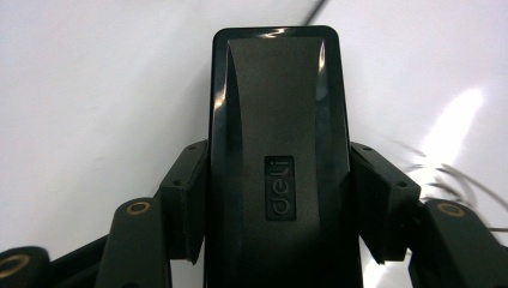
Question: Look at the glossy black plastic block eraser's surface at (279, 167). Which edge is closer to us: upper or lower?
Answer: The lower edge

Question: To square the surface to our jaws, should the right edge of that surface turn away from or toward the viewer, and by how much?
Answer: 0 degrees

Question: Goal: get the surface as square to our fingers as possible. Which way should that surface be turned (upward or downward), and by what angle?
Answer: Turn it 34 degrees downward

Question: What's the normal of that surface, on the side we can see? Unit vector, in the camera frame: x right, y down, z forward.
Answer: [0.00, -0.28, -0.96]

